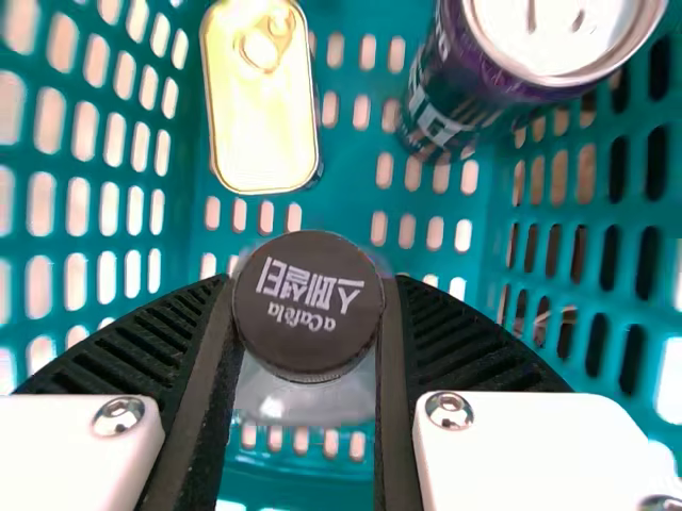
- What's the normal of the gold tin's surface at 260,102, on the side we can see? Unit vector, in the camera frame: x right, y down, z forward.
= (-0.01, 0.07, -1.00)
